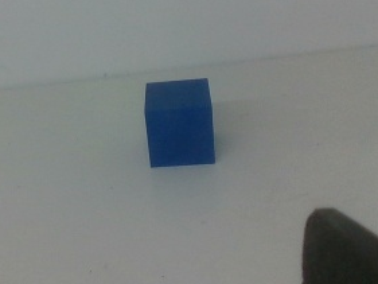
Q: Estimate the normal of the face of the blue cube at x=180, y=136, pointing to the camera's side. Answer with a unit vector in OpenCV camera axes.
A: [0.04, 0.62, -0.78]
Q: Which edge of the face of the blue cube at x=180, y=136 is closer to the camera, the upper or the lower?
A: Upper.
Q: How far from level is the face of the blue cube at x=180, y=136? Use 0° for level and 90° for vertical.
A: 81 degrees.
